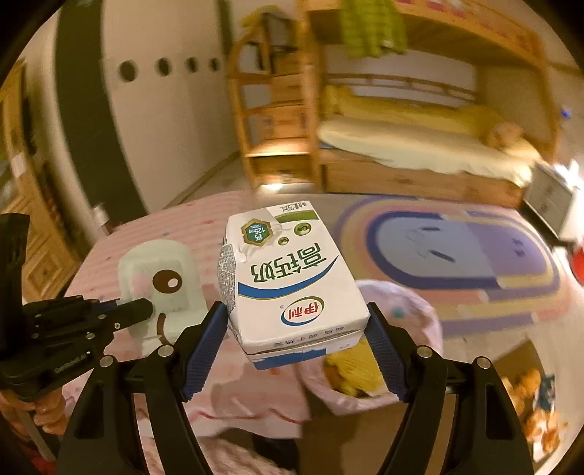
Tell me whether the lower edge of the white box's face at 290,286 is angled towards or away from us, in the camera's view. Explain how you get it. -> Normal (right, down, forward): [-0.16, -0.73, -0.67]
Result: towards us
